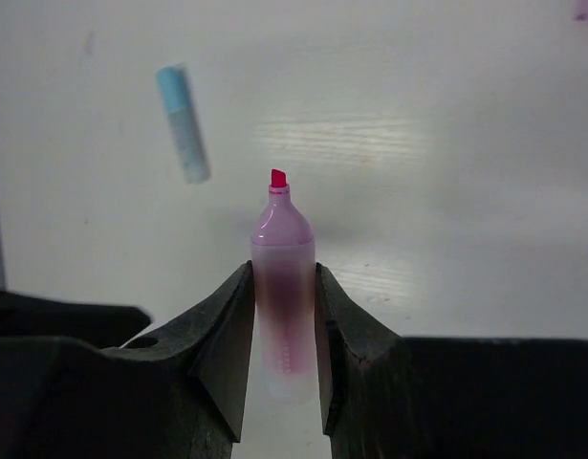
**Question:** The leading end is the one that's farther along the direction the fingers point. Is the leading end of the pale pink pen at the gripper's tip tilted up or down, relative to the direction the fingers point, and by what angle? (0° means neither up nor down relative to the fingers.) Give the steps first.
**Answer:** Ends: upper (277,169); lower (292,402)
Axis, lower to upper (right, down, forward): [-0.05, -0.93, -0.37]
Fingers: [0.02, -0.77, 0.64]
Result: up by 62°

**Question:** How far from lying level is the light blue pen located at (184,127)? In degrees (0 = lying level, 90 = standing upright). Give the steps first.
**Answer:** Ends: upper (168,66); lower (200,183)
Axis, lower to upper (right, down, forward): [-0.25, -0.96, -0.11]
Up: [-0.46, 0.16, -0.88]
Result: 3°

